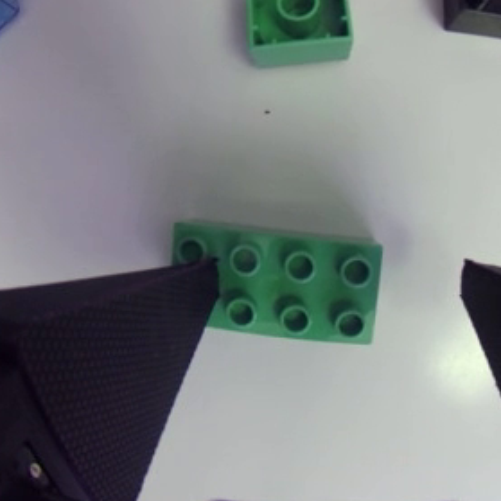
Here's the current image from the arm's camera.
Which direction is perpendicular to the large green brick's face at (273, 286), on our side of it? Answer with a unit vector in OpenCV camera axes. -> x=-0.19, y=0.13, z=-0.97
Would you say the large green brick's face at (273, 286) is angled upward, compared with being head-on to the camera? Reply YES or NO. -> NO
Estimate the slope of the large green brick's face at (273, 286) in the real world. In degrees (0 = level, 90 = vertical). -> 1°.
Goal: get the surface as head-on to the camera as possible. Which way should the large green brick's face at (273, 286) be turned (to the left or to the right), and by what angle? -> Turn it 8° right.
